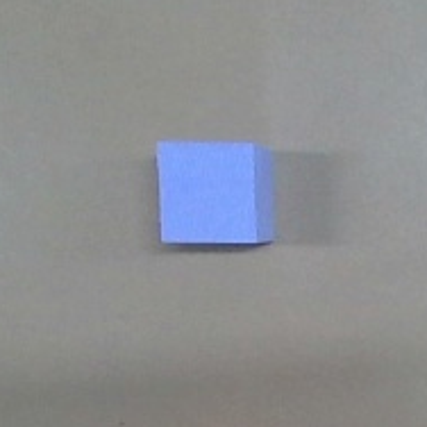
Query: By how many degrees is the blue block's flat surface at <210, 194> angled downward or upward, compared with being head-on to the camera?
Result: Down by 1°
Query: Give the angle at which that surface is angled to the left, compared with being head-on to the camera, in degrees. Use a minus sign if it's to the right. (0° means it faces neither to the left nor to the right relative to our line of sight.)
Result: 15
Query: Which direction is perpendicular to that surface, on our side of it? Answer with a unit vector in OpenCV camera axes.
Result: x=-0.26, y=0.03, z=-0.96
